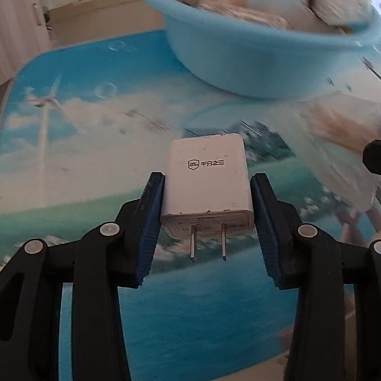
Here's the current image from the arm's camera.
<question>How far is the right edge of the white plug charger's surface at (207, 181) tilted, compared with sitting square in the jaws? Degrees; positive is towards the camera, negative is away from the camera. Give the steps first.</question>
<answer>Normal (right, down, forward): [-0.14, -0.48, -0.87]
Line between the fingertips: [1.00, 0.01, -0.05]
Result: 6</answer>
